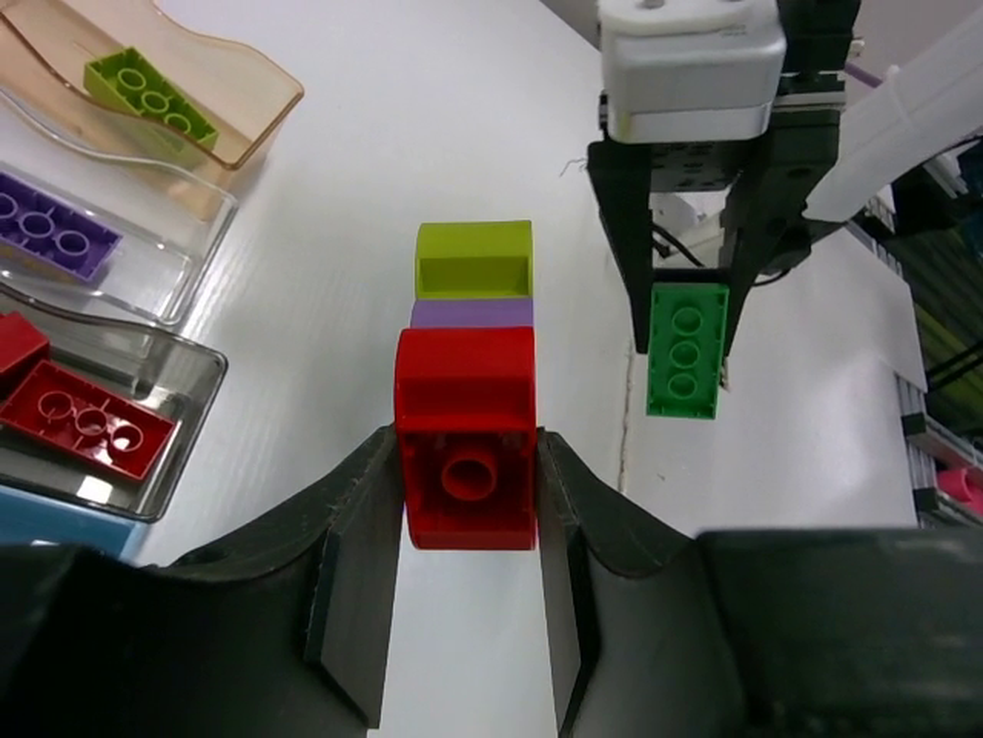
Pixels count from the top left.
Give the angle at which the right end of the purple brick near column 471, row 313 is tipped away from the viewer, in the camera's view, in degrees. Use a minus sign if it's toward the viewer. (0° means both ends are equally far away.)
-4
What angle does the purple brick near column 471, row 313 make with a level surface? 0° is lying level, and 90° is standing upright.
36°
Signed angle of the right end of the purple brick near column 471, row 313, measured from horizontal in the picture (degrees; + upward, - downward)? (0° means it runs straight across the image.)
1
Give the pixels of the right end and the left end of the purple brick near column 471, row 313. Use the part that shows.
column 532, row 312 and column 410, row 314
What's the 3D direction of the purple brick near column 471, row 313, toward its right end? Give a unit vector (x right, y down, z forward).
[1.00, -0.01, -0.05]
